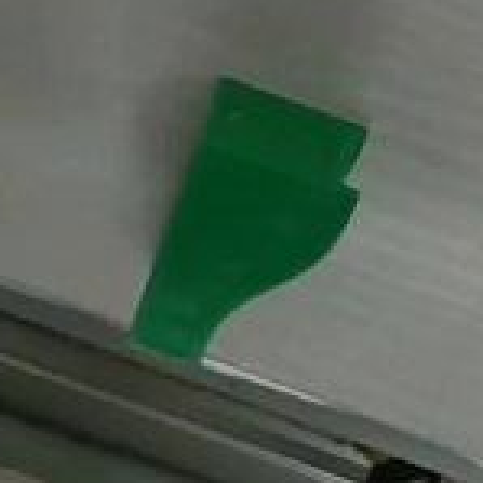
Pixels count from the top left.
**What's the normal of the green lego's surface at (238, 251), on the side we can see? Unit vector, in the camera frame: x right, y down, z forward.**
[-0.20, 0.47, -0.86]

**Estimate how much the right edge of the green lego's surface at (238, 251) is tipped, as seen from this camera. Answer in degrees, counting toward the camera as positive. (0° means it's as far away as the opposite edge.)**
13

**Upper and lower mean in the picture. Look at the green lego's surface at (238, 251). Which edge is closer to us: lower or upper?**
Upper

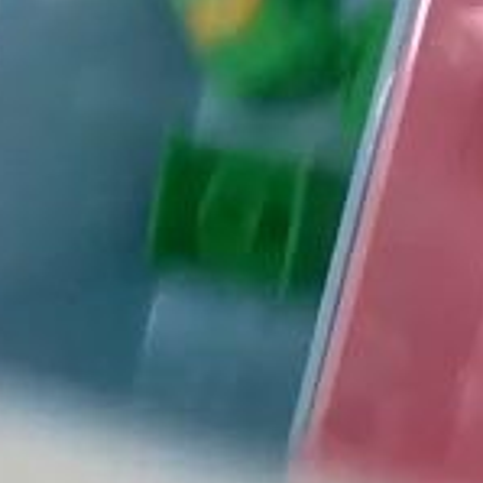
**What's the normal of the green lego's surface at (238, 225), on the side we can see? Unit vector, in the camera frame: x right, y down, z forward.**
[-0.39, 0.05, -0.92]

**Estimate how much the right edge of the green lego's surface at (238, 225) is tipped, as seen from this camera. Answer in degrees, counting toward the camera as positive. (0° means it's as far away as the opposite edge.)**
23

